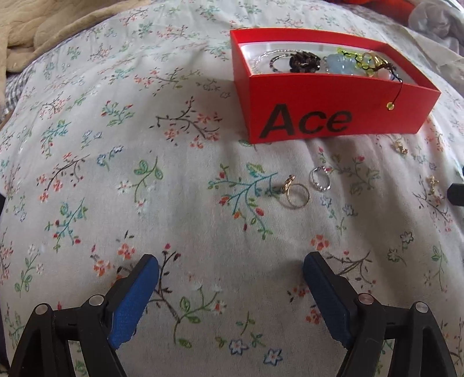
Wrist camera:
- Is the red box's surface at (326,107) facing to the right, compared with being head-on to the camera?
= yes
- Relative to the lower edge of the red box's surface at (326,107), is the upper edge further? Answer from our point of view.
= no
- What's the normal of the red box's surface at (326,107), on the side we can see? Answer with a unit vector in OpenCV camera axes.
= x=0.11, y=0.85, z=-0.51
